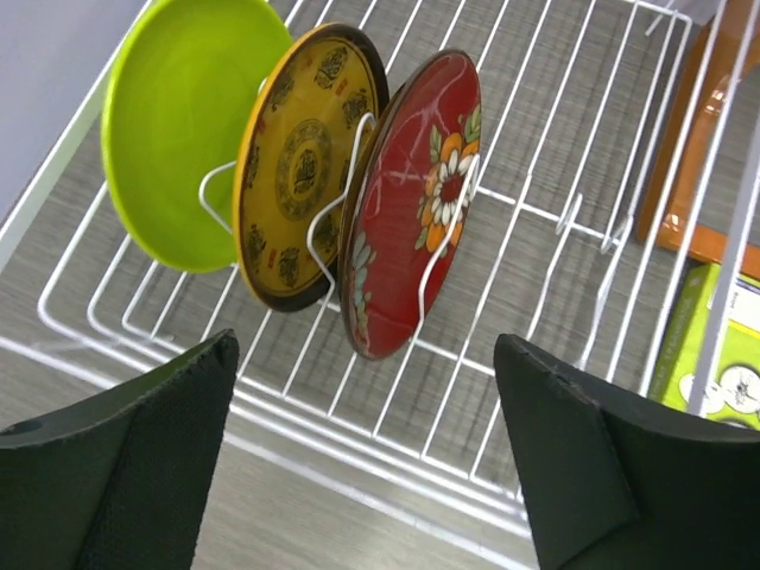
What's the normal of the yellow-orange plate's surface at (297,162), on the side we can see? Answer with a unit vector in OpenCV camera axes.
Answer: (0.86, 0.35, -0.37)
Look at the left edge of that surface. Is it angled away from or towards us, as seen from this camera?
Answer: Towards.
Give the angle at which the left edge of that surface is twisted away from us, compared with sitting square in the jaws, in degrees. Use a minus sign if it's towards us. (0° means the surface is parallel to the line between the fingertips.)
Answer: -59
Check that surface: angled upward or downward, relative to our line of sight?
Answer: Down.
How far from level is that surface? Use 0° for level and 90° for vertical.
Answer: 73°.
